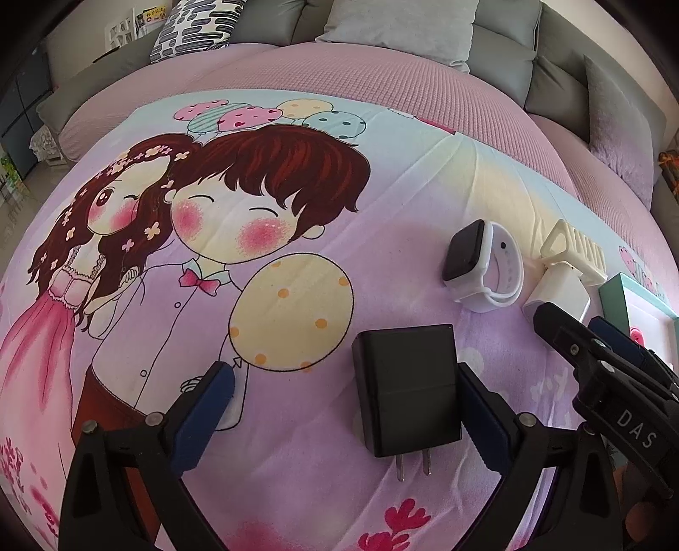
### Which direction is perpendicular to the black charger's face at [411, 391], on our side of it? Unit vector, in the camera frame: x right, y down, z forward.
[0.12, -0.33, -0.94]

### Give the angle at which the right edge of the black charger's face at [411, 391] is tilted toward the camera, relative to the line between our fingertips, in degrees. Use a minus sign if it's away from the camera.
-6

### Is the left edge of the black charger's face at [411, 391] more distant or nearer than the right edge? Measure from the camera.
nearer

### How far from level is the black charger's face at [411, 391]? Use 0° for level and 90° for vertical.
8°

